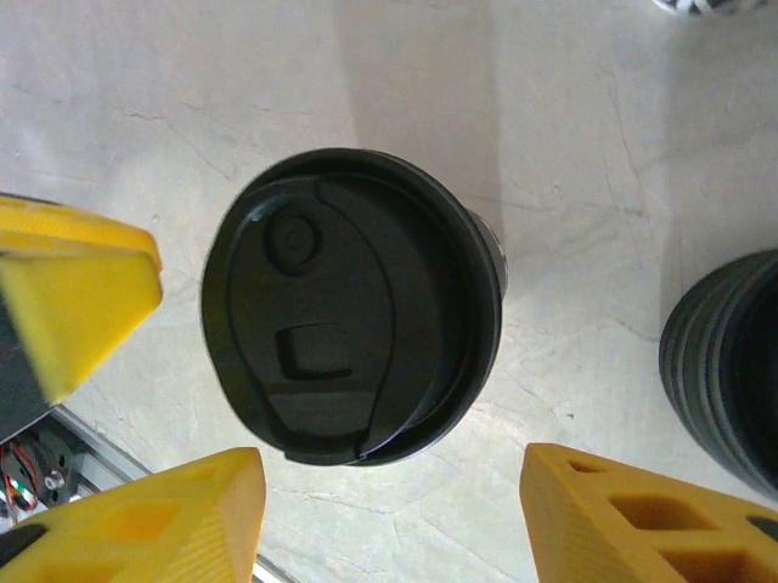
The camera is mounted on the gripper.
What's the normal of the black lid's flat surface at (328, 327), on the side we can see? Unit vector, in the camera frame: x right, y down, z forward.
[-0.39, 0.11, -0.92]
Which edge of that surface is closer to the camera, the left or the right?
The right edge
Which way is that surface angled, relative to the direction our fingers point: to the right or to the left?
To the left
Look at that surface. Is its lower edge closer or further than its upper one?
Further
